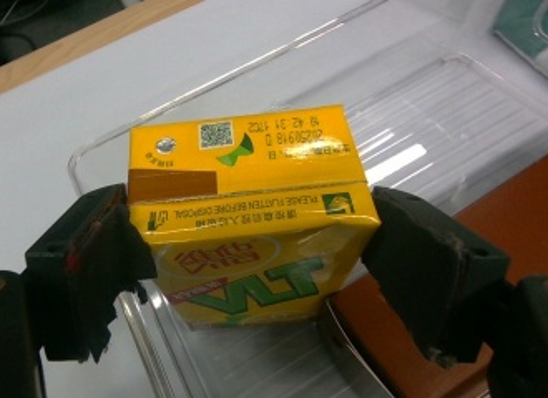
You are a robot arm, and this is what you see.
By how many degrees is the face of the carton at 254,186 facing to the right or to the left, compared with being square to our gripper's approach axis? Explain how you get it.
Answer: Normal (right, down, forward): (0.07, -0.41, -0.91)
Fingers: (-0.16, -0.30, 0.94)
Result: To the left by 6 degrees
